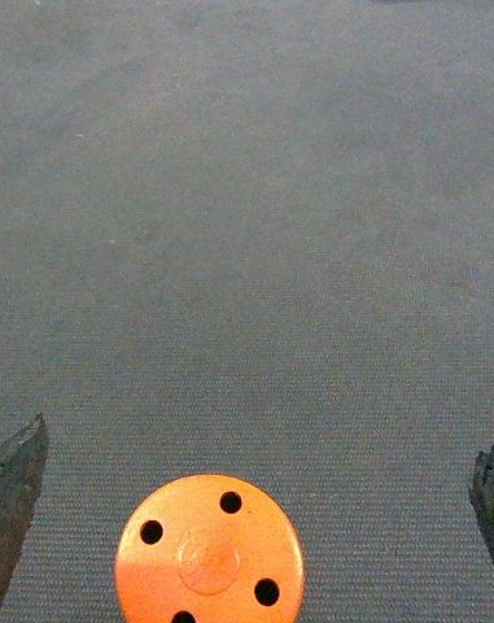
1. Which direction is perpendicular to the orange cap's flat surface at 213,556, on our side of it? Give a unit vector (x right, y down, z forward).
(0.02, -0.66, -0.75)
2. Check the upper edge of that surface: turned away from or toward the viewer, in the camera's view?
away
